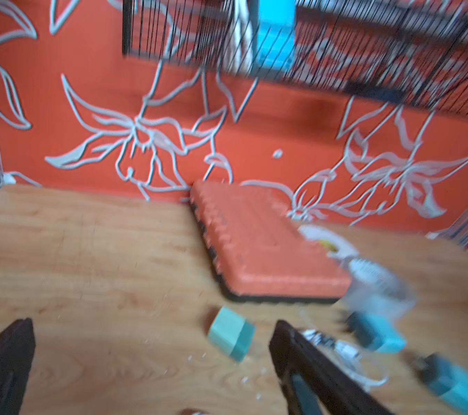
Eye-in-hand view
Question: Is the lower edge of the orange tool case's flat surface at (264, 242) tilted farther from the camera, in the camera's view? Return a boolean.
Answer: false

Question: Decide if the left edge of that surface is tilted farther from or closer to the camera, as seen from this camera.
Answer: closer to the camera

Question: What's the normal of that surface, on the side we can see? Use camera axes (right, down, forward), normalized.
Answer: x=0.31, y=-0.82, z=-0.48

